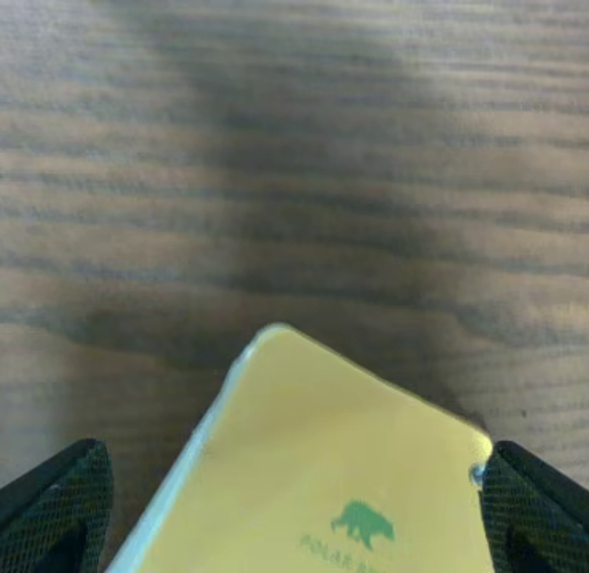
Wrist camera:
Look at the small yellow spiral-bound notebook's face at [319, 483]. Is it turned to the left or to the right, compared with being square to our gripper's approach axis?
right

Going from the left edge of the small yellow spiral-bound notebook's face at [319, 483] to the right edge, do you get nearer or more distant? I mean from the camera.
more distant

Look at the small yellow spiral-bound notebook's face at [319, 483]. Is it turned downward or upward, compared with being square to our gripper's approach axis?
up

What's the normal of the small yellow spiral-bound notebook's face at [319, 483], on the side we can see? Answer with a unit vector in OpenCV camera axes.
[0.12, -0.26, -0.96]

